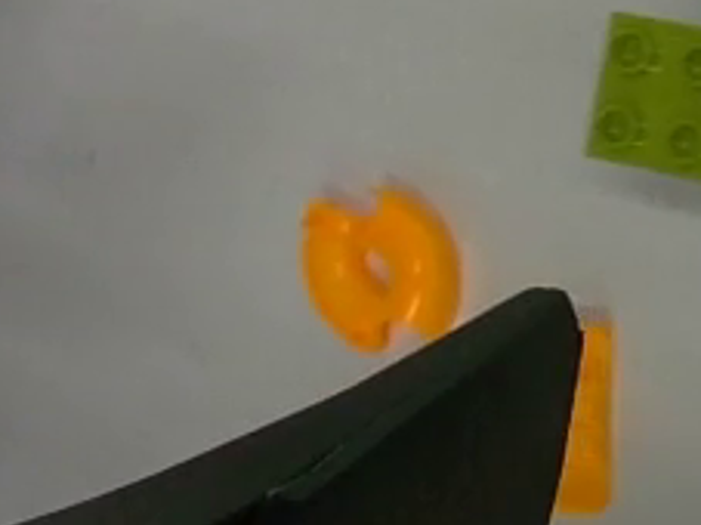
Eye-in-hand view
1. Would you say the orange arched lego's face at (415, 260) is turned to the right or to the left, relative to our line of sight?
To the left
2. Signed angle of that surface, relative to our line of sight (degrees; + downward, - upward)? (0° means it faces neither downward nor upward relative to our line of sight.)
3
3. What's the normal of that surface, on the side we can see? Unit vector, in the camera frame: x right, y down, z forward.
(-0.60, 0.05, -0.80)
